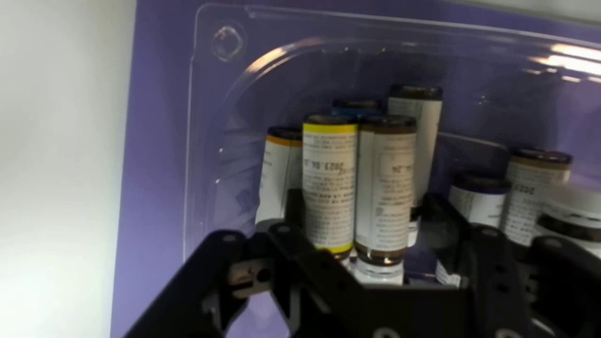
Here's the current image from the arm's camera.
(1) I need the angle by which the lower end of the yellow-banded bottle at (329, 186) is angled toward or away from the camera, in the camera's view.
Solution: away from the camera by 14°
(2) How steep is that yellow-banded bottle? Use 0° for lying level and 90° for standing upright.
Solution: 1°
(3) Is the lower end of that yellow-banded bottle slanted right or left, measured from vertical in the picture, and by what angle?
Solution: left by 1°
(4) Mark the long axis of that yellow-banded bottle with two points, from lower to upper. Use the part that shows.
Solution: (329, 258) and (330, 114)
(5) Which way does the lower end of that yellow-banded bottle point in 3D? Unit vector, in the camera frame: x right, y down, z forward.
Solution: x=0.01, y=0.98, z=0.18
